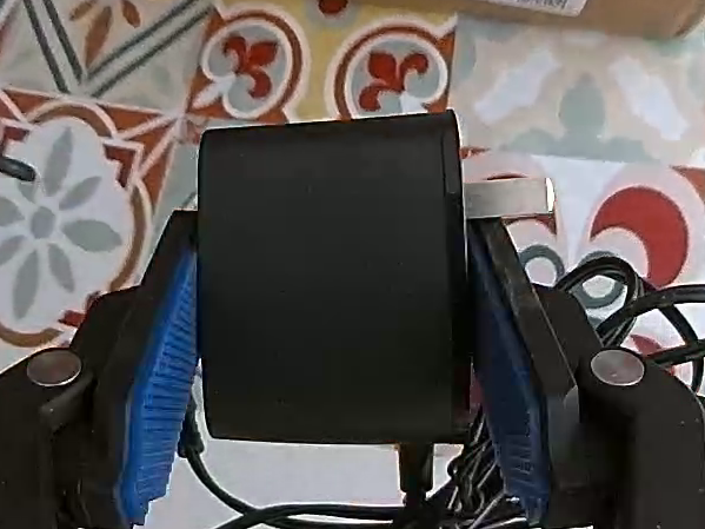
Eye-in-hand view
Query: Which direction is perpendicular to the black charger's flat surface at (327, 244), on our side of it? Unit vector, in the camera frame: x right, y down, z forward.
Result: (-0.06, -0.17, -0.98)
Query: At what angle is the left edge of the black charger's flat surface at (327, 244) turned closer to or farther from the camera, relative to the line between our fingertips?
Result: farther by 5°
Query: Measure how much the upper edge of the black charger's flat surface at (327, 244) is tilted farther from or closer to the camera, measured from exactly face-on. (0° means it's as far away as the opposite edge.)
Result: farther by 12°
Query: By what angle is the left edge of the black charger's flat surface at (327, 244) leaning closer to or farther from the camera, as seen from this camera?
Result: farther by 5°
